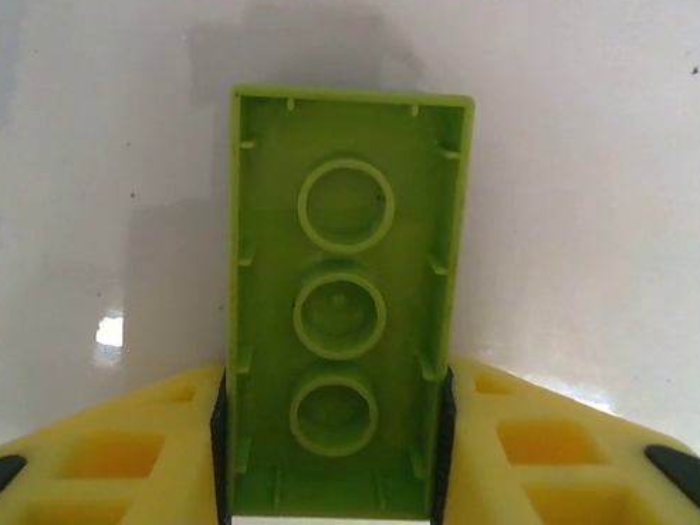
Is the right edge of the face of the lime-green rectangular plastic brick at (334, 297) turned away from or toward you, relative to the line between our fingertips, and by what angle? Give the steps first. Normal (right, down, forward): x=0.07, y=0.31, z=-0.95
Line between the fingertips: x=1.00, y=-0.02, z=0.03
Result: 2 degrees away from me
